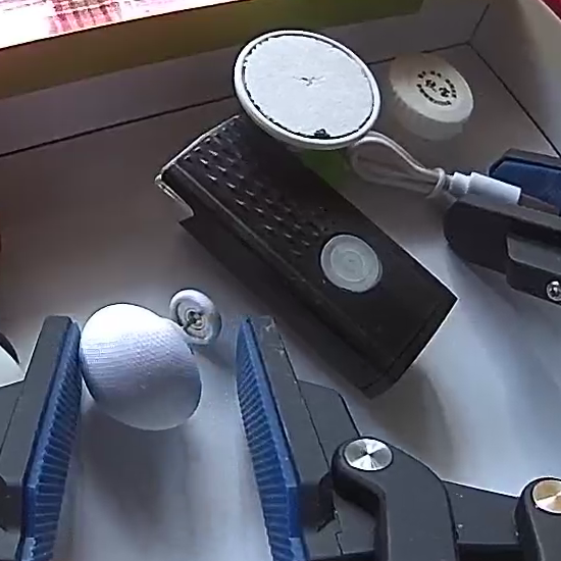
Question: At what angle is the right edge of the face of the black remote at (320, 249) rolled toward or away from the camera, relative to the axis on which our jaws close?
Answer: 4° away from the camera.

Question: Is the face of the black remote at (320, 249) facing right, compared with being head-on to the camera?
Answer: Yes.

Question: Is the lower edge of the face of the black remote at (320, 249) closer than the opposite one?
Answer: Yes.

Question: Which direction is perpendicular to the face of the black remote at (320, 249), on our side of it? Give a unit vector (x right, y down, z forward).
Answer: x=0.25, y=-0.41, z=-0.87

